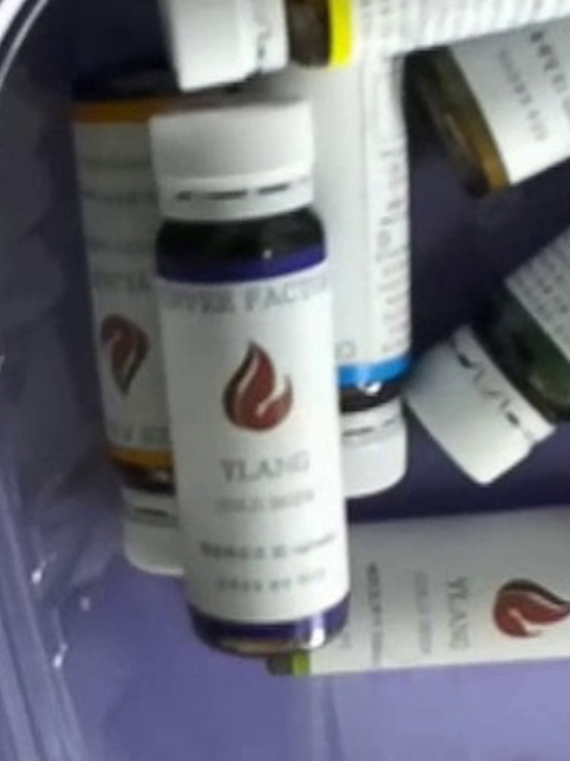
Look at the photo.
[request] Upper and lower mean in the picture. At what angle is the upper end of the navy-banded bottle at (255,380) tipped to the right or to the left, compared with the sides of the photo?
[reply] 4° to the left
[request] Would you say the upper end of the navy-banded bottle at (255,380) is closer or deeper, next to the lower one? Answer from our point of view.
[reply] closer
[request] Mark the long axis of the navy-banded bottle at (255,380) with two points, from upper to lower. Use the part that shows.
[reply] (238,101) and (273,657)
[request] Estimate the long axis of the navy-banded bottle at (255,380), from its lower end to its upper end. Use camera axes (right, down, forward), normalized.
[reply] (-0.06, -0.96, -0.28)
